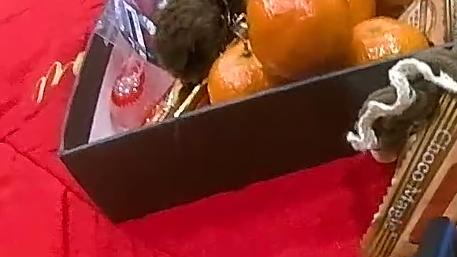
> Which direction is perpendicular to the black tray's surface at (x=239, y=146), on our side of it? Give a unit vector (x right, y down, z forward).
x=0.04, y=0.68, z=-0.73
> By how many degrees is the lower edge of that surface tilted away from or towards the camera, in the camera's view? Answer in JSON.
{"direction": "away", "degrees": 45}
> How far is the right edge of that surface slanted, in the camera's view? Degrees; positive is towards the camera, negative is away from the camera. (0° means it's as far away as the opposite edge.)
-5
